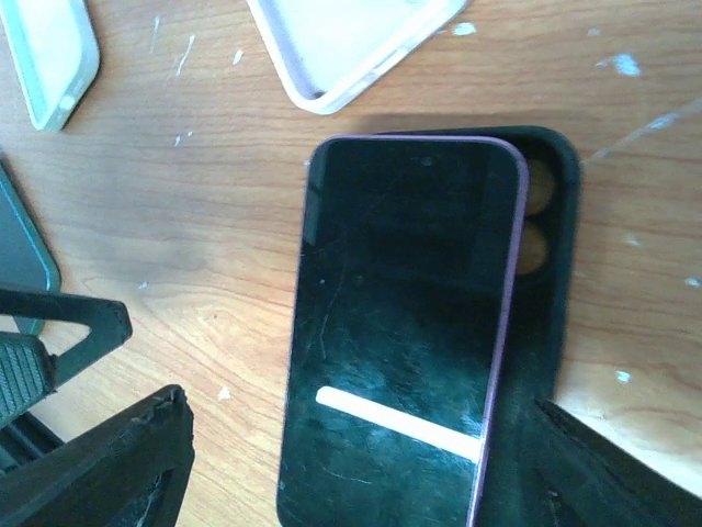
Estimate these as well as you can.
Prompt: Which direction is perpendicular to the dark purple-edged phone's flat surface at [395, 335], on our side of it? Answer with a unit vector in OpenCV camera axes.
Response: (-0.52, 0.04, -0.85)

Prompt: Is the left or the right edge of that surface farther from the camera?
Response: left

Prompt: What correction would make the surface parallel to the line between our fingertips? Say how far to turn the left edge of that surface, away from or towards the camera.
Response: turn it 30 deg towards the camera

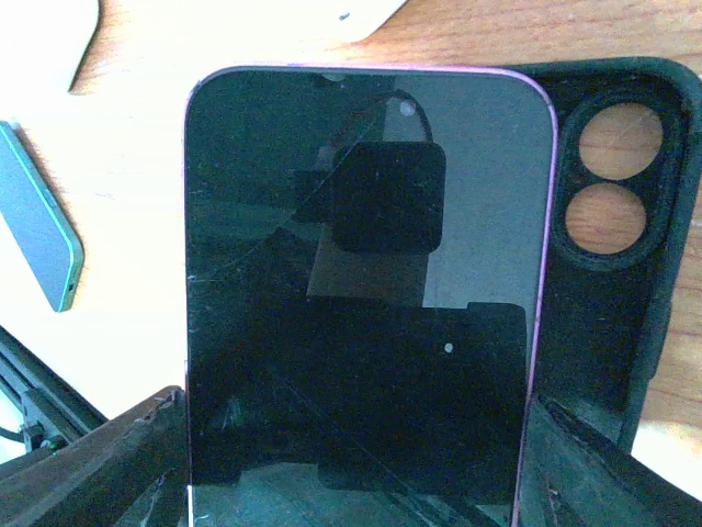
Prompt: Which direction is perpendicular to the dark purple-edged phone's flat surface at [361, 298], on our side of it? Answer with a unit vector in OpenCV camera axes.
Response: (-0.04, 0.14, -0.99)

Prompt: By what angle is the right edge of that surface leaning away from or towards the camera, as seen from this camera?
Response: 1 deg towards

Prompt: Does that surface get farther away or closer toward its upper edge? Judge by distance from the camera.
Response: closer

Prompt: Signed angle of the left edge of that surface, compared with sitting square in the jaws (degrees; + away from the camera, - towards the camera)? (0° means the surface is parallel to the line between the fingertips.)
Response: 1

